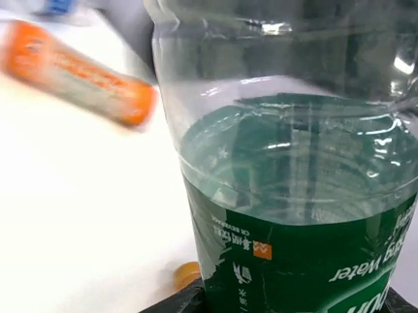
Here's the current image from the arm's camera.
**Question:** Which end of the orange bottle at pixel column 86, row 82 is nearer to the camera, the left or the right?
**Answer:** Left

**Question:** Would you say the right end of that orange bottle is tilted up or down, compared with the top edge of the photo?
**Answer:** Down

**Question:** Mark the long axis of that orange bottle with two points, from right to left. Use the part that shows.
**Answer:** column 152, row 113 and column 4, row 43

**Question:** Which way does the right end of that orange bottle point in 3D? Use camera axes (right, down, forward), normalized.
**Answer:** [0.83, 0.35, 0.43]

